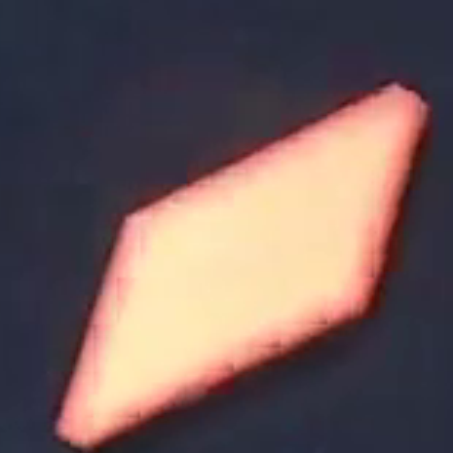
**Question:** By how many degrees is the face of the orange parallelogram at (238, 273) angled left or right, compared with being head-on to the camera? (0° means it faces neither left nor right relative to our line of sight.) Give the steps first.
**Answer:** Normal (right, down, forward): (-0.05, -0.24, -0.97)
Result: 3° left

